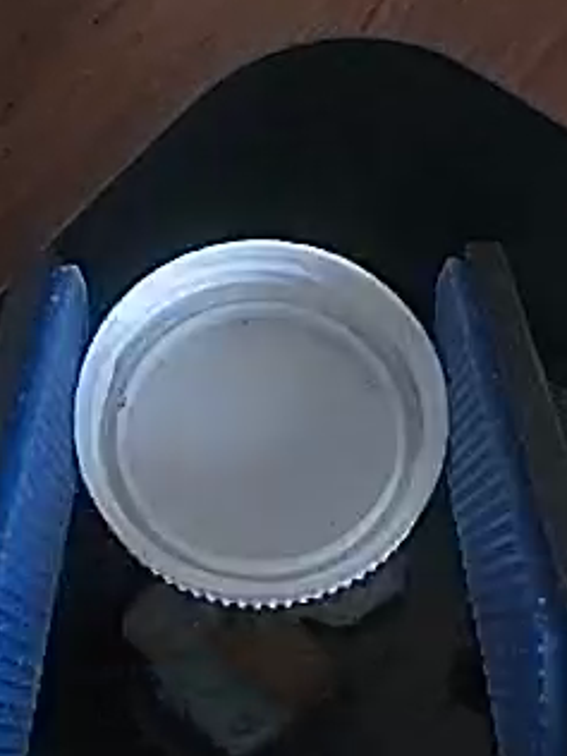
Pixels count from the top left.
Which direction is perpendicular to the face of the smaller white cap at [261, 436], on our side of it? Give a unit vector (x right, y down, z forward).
x=0.07, y=-0.22, z=-0.97

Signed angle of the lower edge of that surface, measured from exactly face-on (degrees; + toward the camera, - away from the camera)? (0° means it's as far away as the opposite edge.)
10

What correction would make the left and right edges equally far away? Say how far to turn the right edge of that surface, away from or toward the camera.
turn it toward the camera by 3 degrees

